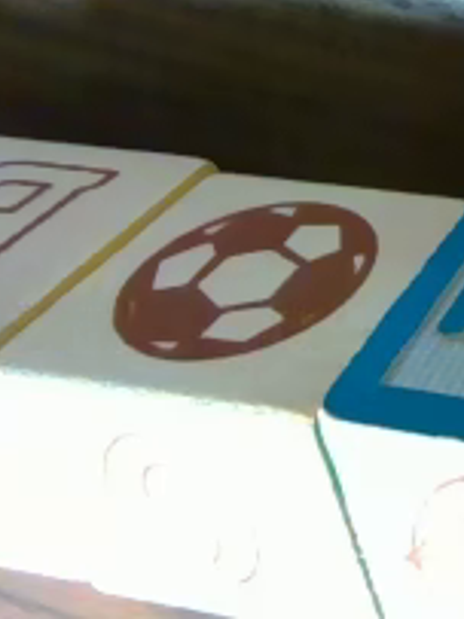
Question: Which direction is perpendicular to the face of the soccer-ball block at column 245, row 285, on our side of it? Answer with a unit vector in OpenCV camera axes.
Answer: [-0.37, -0.69, -0.63]

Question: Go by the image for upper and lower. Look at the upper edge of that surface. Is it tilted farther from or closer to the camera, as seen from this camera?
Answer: farther

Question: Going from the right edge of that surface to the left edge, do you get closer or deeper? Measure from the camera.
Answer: deeper

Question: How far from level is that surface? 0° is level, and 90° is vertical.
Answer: 83°

